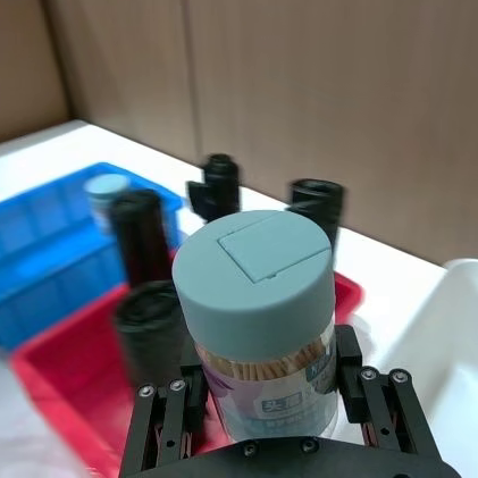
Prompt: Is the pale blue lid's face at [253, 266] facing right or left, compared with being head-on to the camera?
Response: Left.

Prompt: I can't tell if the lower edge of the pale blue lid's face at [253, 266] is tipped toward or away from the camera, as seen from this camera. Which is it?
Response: Toward the camera.

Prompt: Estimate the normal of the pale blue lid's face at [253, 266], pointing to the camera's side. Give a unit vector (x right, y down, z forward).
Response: [-0.15, -0.74, -0.65]

